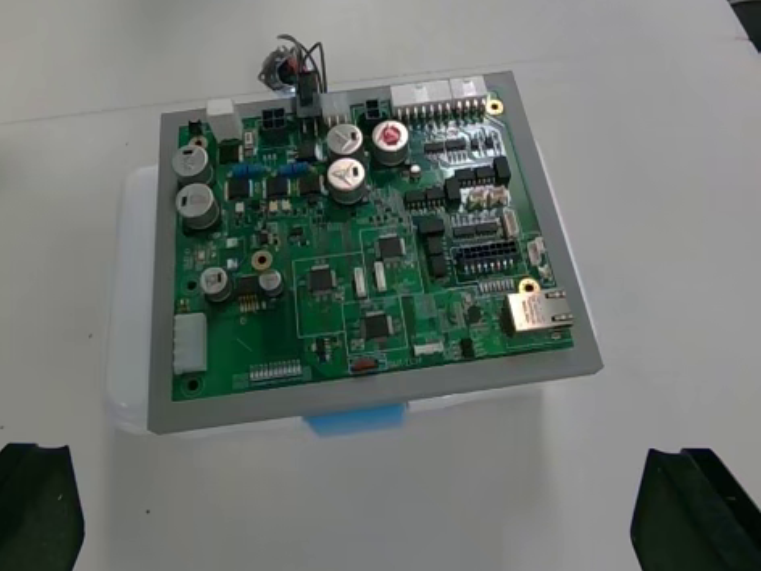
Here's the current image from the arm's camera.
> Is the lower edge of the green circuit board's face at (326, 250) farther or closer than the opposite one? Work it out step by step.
Normal (right, down, forward): x=-0.02, y=-0.32, z=-0.95
Result: Closer
